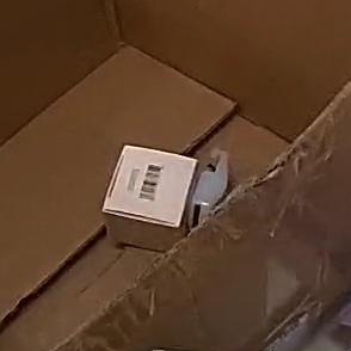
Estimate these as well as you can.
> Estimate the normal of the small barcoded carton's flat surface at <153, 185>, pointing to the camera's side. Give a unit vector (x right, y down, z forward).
[-0.07, -0.49, -0.87]
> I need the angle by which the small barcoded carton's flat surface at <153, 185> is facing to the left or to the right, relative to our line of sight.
7 degrees left.
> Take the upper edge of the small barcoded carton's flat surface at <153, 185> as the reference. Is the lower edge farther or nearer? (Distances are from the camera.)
Nearer.
